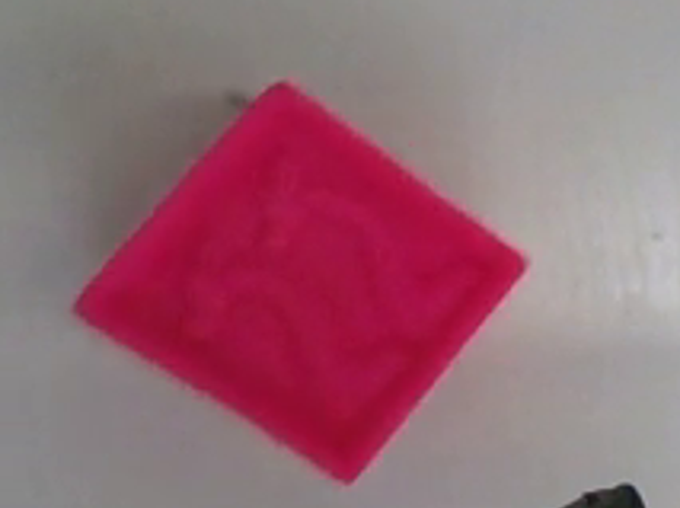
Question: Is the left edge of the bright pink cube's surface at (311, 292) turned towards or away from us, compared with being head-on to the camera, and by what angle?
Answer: 2° away from us.

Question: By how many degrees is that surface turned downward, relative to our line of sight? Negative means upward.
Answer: 2

